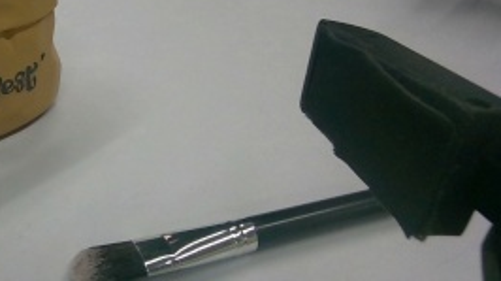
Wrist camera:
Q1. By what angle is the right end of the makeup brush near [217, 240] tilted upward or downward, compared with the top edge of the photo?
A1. 12° upward

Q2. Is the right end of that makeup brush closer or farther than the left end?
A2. Farther

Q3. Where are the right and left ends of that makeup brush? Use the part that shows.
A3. [383, 205] and [70, 269]

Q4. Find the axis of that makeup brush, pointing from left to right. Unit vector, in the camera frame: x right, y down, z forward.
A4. x=0.85, y=-0.16, z=0.50

